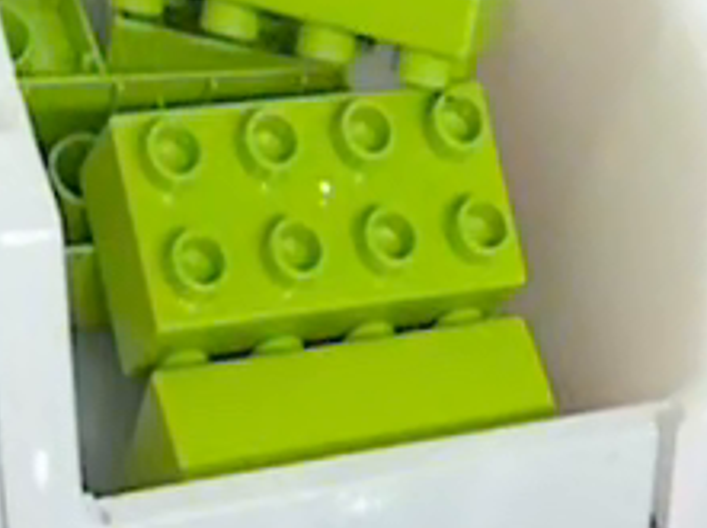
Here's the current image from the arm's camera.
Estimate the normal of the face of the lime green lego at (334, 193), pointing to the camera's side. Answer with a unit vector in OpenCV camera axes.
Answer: (0.37, -0.33, -0.86)
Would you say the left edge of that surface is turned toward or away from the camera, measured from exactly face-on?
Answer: Toward the camera
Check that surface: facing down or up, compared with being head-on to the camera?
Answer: Up
